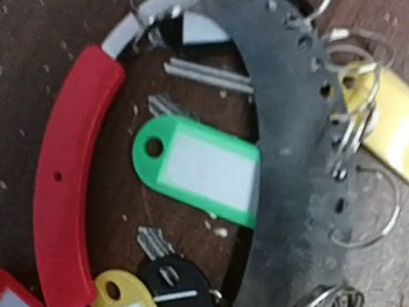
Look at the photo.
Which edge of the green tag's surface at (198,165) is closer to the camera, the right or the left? the right edge
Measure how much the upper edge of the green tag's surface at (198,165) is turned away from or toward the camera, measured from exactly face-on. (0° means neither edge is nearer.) 1 deg away from the camera
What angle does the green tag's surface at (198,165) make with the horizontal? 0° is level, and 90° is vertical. 7 deg
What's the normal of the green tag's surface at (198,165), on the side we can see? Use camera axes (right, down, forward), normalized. [-0.19, -0.04, -0.98]
